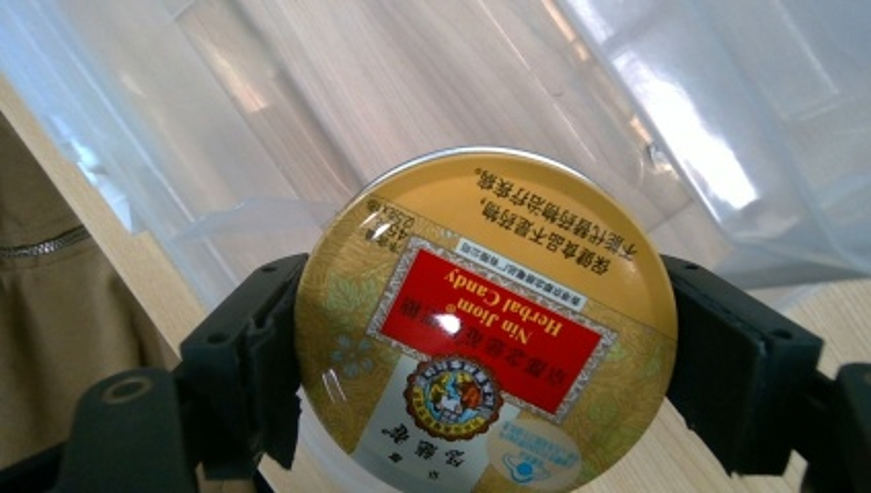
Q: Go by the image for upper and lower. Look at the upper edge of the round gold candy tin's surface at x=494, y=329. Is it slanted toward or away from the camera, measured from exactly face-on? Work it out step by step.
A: Normal (right, down, forward): [-0.06, 0.17, -0.98]
Result: toward
